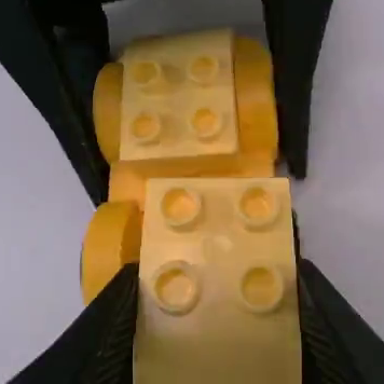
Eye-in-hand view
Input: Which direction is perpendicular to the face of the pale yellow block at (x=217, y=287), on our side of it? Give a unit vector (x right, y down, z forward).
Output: x=-0.12, y=-0.29, z=-0.95
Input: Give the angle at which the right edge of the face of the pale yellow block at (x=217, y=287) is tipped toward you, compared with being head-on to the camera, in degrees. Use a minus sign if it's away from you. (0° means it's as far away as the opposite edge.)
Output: 3
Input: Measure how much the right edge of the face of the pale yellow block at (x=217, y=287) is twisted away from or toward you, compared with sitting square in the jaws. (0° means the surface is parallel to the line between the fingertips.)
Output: toward by 2°
